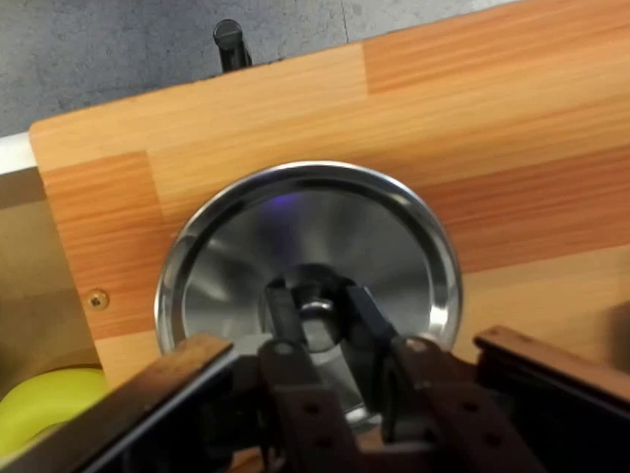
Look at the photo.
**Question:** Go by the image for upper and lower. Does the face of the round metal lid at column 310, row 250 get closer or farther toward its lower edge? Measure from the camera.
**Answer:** farther

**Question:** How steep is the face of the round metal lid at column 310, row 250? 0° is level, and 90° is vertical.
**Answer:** 3°

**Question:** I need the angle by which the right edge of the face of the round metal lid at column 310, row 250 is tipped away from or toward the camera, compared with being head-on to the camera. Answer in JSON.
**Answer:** {"direction": "away", "degrees": 4}

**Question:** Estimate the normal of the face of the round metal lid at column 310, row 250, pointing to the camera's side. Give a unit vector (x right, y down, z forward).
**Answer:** [0.07, 0.29, -0.96]

